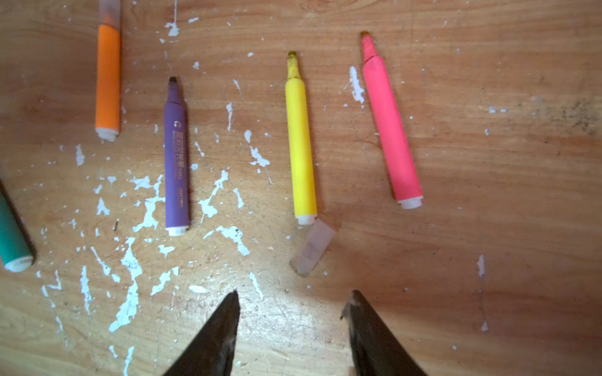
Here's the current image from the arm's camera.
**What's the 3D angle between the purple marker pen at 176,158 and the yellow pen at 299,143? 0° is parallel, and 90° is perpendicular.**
2 degrees

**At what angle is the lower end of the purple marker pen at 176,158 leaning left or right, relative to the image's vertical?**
right by 1 degree

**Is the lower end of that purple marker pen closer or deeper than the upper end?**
closer

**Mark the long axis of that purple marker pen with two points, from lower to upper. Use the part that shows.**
177,235 and 174,77

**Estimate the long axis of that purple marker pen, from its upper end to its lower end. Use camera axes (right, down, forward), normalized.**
(0.11, 0.99, -0.13)

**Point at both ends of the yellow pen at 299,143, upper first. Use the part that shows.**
292,51 and 306,224

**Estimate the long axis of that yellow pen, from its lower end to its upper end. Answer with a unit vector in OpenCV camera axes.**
(-0.08, -0.99, 0.10)

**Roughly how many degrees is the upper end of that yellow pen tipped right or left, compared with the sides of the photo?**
left by 5 degrees

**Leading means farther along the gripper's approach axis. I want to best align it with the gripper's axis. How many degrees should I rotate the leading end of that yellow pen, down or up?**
turn it down by 56 degrees

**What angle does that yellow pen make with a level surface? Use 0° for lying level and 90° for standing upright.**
0 degrees

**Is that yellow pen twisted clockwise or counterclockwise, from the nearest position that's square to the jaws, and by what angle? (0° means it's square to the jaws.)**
counterclockwise by 5 degrees

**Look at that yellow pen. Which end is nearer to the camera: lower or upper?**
the lower end

